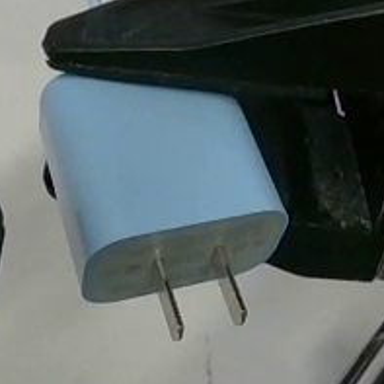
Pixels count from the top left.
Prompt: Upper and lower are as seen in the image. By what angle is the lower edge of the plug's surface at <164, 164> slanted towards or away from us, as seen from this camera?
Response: 35 deg towards

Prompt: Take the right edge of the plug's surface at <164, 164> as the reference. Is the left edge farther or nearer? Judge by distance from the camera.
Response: nearer

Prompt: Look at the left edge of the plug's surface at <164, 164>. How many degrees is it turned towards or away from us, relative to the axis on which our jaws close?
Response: 13 deg towards

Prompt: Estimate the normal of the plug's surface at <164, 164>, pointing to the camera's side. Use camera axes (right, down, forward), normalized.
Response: x=0.18, y=-0.54, z=-0.82

